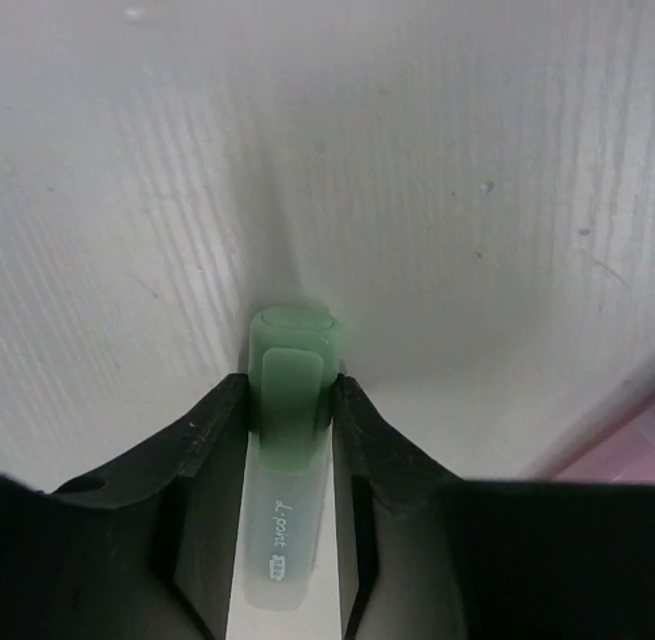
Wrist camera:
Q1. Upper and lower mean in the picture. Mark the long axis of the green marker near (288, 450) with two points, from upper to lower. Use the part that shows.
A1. (294, 307) and (281, 610)

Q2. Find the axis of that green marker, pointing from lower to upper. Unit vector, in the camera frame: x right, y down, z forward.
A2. x=0.07, y=-0.89, z=-0.45

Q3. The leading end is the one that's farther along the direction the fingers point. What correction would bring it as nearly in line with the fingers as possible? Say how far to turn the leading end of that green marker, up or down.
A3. Turn it 68 degrees down.

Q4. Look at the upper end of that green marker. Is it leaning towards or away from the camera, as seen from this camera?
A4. Towards the camera.

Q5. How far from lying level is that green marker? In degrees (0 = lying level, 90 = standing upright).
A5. 0 degrees.

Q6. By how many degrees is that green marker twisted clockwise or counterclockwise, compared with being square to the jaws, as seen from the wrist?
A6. 3 degrees clockwise.

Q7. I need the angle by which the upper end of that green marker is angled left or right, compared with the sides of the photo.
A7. 2 degrees right.

